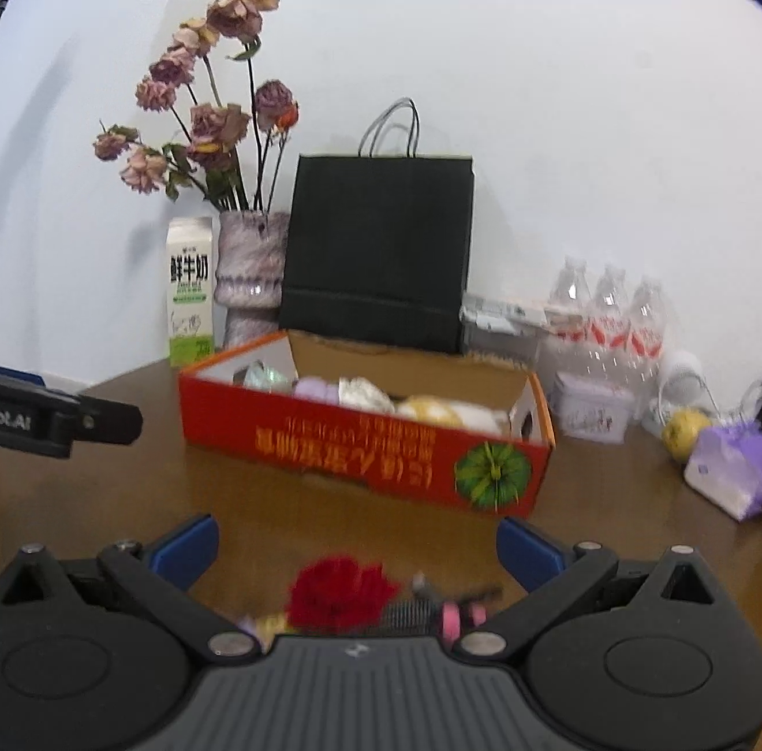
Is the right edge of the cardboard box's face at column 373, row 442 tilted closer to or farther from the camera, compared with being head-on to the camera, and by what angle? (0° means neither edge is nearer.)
18 degrees closer

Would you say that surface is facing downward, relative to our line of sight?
Yep

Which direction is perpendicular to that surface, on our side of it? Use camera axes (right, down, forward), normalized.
x=-0.27, y=0.28, z=-0.92

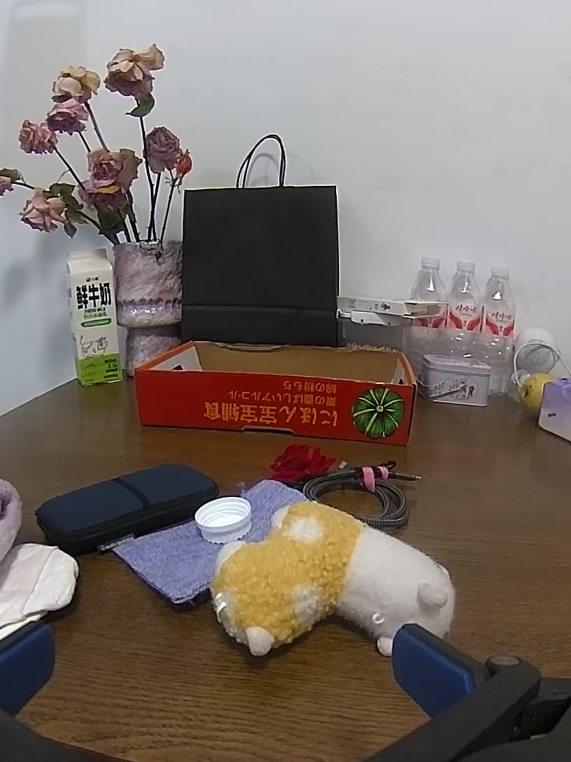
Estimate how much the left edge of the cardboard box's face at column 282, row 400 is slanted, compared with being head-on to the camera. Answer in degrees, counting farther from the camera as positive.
9

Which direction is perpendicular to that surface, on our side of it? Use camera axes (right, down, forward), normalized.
x=-0.14, y=0.25, z=-0.96

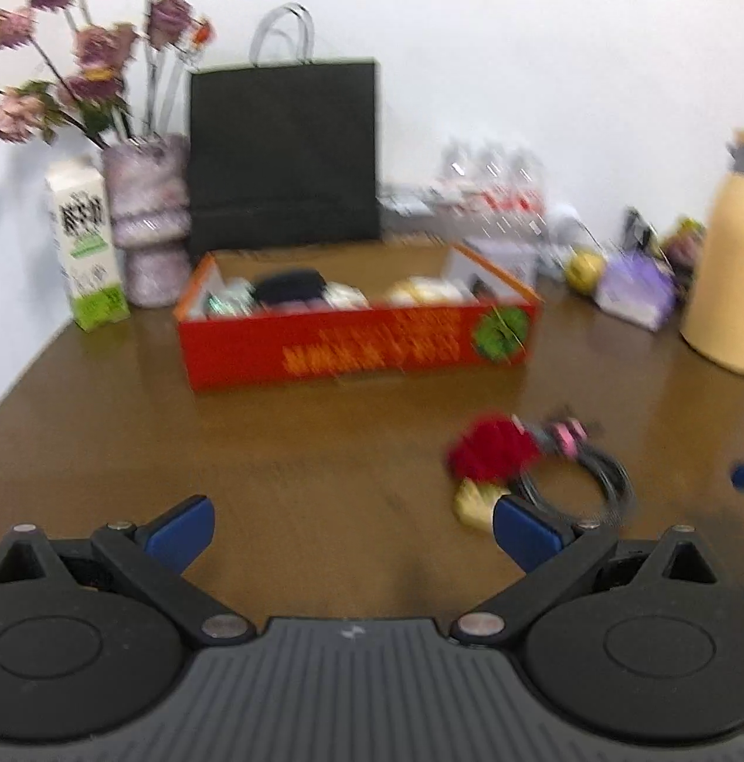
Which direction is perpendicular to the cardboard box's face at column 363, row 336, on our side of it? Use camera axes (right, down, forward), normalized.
x=0.20, y=0.53, z=-0.82

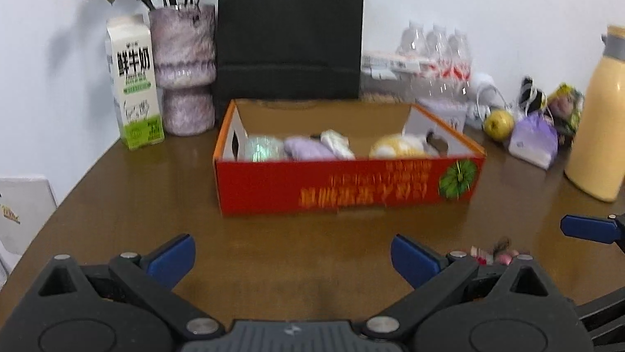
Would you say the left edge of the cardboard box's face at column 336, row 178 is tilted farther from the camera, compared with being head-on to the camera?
Nope

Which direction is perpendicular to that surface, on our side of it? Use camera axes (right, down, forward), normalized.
x=0.15, y=0.52, z=-0.84

